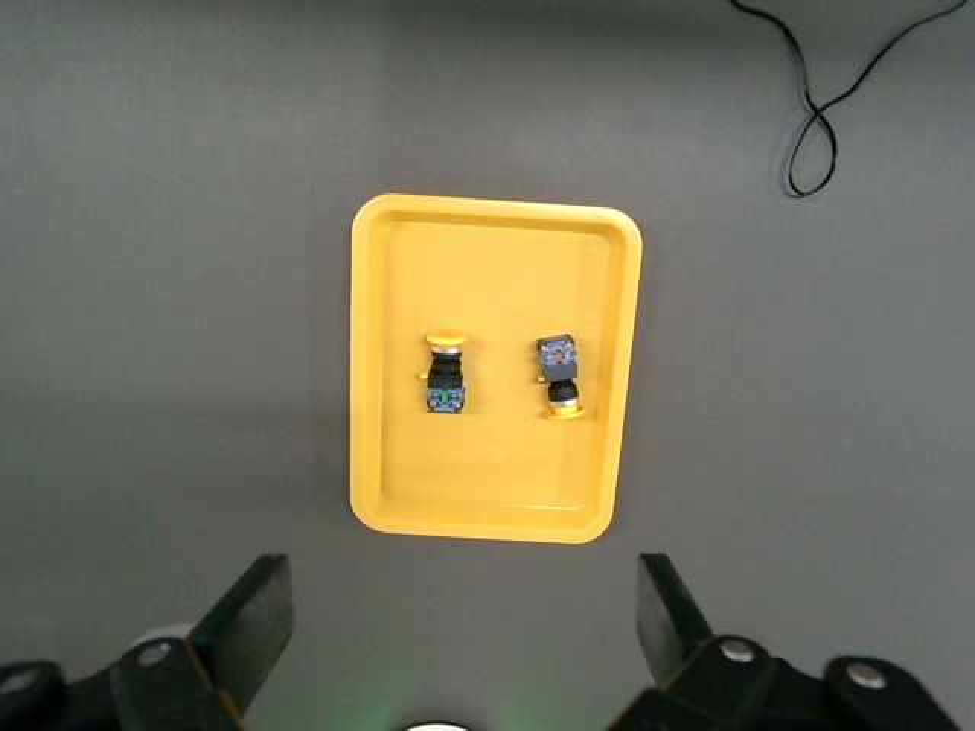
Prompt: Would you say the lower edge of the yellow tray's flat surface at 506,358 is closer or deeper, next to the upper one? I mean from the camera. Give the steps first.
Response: Normal (right, down, forward): x=-0.03, y=0.21, z=-0.98
Result: Deeper.

